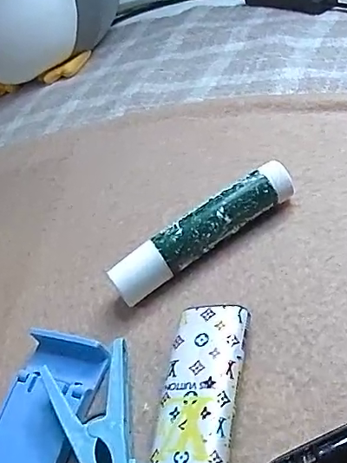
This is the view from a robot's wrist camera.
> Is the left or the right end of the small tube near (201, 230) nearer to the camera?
left
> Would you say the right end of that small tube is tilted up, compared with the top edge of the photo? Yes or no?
yes
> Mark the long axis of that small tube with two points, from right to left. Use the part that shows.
(289, 174) and (118, 293)
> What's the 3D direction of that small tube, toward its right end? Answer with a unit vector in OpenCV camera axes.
(0.82, -0.56, 0.11)
